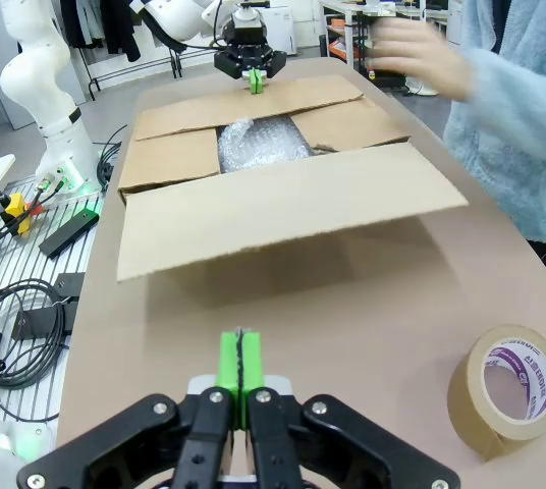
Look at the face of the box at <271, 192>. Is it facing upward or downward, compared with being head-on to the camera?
up

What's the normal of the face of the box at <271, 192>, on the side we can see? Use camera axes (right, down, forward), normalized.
(-0.08, -0.70, -0.71)

